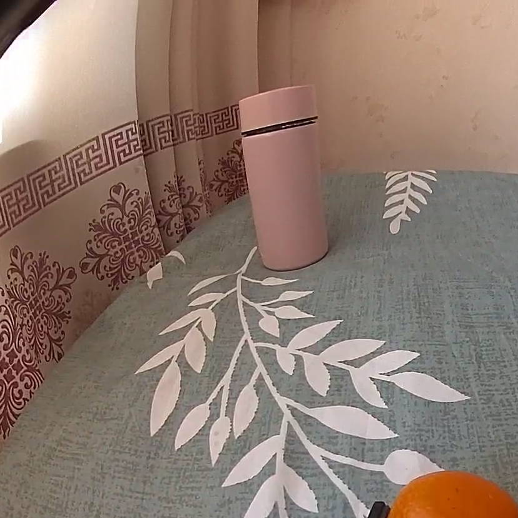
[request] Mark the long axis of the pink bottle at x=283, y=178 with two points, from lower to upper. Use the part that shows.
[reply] x=296, y=268 and x=277, y=89
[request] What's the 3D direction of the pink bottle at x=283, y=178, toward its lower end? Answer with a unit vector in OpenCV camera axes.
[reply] [0.23, 0.90, 0.37]
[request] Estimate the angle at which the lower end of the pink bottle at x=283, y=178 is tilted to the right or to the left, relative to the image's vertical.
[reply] 6 deg right
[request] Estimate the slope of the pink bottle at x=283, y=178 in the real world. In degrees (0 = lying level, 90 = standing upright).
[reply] 89 deg
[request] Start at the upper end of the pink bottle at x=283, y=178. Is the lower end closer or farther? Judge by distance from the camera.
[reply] farther
